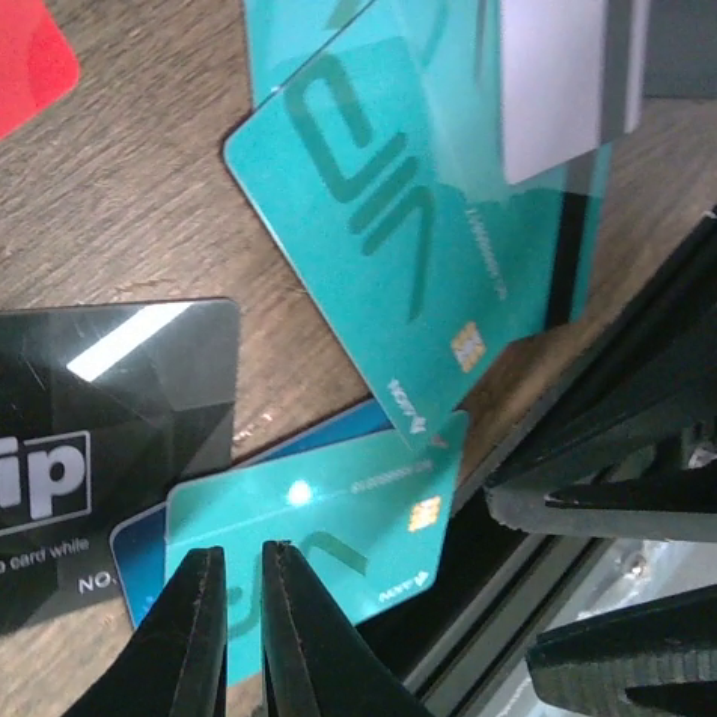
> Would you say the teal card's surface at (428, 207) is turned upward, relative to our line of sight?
no
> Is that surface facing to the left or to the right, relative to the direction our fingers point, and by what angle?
33° to the right
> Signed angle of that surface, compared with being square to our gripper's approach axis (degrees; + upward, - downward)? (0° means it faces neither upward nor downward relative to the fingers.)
5
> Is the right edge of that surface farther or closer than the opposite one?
farther
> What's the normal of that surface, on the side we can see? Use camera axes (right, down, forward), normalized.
(0.68, 0.28, -0.68)
